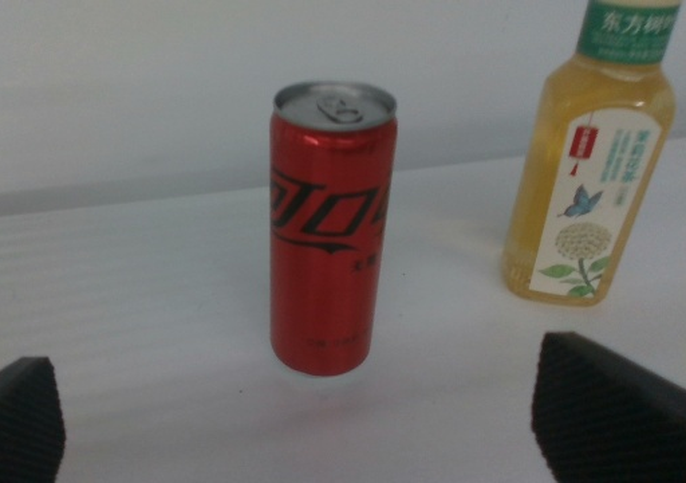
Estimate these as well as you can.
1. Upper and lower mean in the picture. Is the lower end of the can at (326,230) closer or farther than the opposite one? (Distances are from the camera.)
Farther
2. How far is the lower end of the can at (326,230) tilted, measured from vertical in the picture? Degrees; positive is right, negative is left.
-3
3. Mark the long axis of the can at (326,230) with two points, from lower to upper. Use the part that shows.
(318,375) and (335,82)
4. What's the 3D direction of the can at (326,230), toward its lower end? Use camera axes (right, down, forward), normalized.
(-0.06, 0.84, 0.54)
